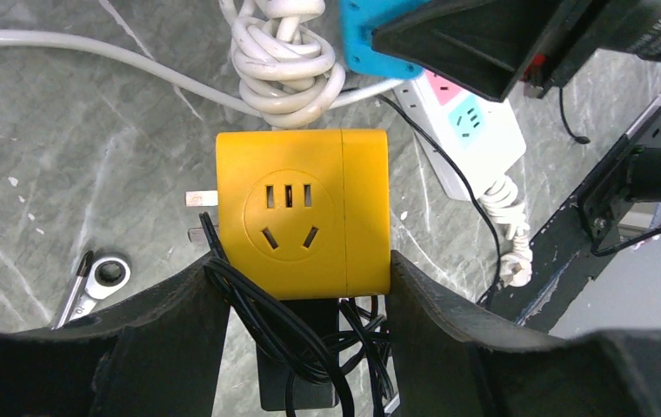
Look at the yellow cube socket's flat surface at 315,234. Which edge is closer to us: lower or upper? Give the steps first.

Normal (right, down, forward): x=0.04, y=0.14, z=-0.99
Result: the upper edge

